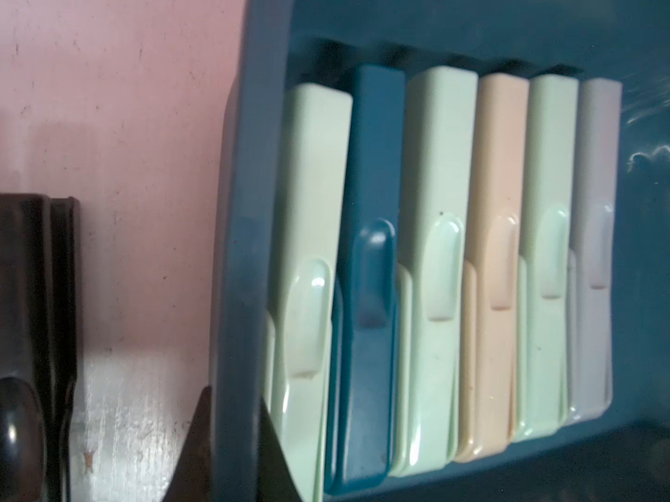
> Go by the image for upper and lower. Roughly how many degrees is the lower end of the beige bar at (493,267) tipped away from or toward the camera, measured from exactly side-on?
Away from the camera by 7 degrees.
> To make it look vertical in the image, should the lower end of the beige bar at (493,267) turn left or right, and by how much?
Turn it right by 3 degrees.
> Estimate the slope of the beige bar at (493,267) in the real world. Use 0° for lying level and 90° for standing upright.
1 degree.
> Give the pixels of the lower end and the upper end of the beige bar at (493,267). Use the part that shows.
(480,470) and (504,72)
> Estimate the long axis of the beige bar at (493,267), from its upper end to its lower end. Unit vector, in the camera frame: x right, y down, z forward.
x=-0.05, y=0.99, z=0.10
